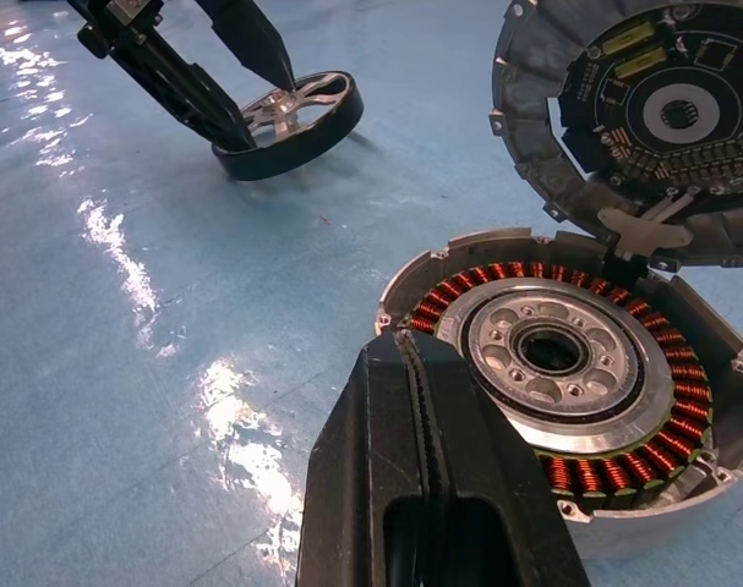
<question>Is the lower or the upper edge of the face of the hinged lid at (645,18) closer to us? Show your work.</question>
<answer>Normal (right, down, forward): (-0.52, 0.72, -0.45)
Result: Upper</answer>
